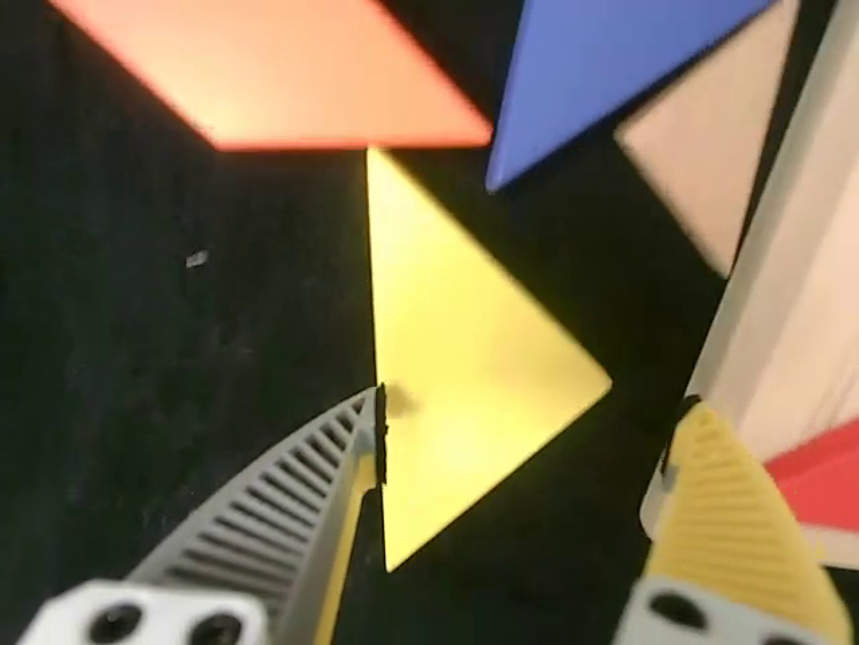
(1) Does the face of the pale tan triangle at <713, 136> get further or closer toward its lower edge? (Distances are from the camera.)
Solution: Further
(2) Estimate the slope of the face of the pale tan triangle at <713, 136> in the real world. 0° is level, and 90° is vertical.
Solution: 1°
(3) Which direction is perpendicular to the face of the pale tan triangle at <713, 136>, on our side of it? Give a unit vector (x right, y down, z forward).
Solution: [0.04, 0.40, -0.92]
